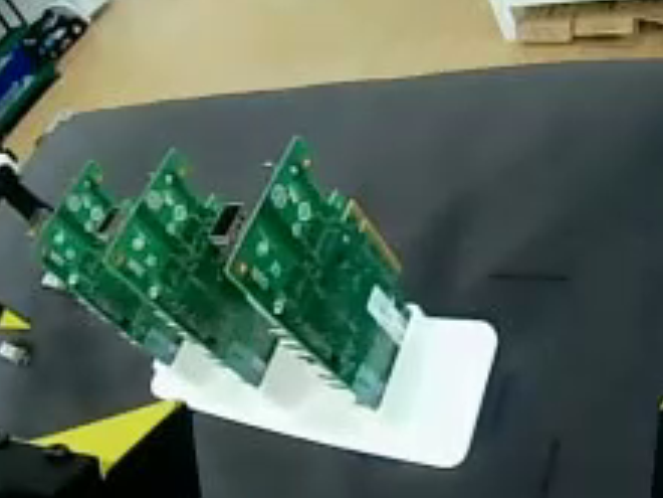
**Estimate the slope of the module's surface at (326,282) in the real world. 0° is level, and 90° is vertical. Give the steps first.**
Normal (right, down, forward): [0.81, 0.04, -0.59]
Up: [-0.48, -0.59, -0.65]
Result: 88°

